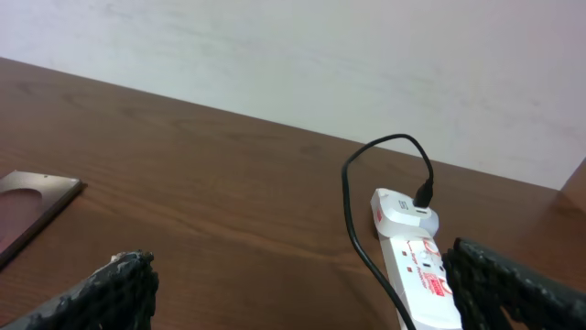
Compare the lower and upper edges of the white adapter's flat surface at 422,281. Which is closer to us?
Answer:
Lower
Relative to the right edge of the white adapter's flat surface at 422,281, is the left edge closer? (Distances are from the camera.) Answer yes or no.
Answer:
Yes
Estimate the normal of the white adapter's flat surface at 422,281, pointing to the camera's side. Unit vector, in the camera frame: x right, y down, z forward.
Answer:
(0.18, -0.85, -0.49)
